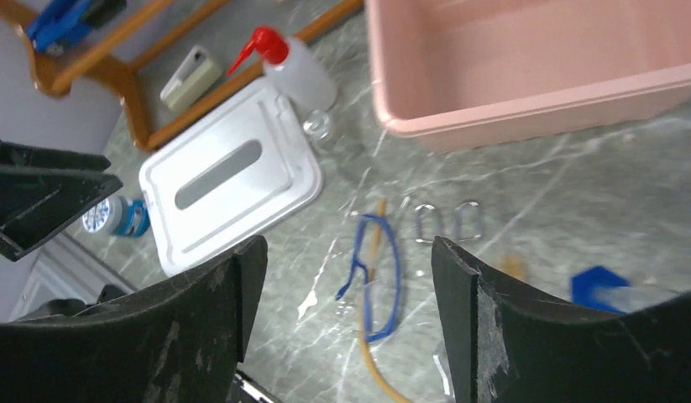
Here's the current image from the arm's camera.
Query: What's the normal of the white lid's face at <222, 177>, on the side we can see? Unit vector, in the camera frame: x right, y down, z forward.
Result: [-0.38, -0.17, -0.91]
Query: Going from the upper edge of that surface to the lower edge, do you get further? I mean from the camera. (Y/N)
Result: N
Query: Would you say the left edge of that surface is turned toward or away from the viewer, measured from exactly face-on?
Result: away
